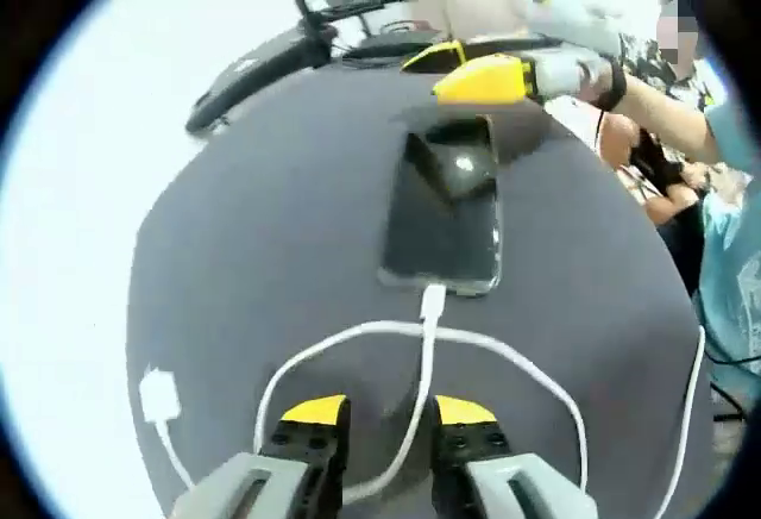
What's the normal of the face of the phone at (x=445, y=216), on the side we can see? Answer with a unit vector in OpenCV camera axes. [-0.26, -0.40, -0.88]
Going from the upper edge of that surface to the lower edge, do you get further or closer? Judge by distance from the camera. closer
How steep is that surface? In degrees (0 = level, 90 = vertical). 0 degrees
